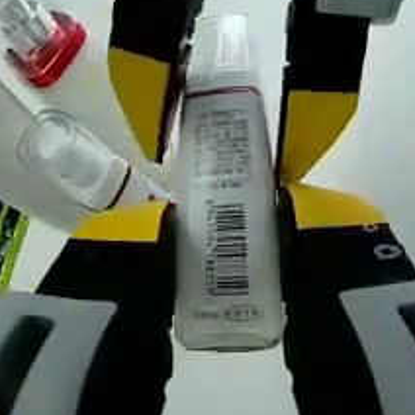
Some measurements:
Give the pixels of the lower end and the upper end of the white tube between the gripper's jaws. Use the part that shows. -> column 229, row 350 and column 217, row 17
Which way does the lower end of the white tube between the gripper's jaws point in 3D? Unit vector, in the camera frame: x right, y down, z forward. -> [0.00, 0.89, -0.45]
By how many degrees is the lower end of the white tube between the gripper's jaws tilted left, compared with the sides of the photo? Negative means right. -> -2
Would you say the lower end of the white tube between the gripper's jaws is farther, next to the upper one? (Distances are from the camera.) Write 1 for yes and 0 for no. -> 0
